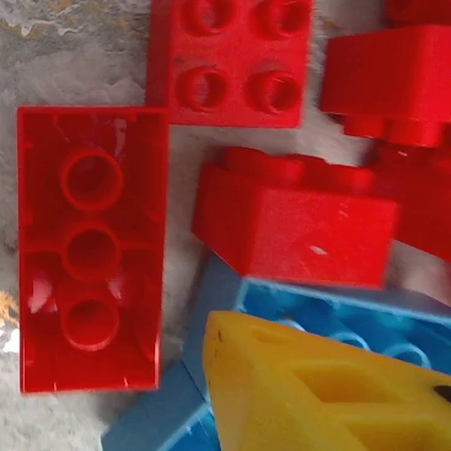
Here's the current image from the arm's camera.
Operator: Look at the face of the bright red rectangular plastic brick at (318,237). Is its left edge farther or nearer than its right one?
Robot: Nearer.
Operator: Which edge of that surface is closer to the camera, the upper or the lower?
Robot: Upper.
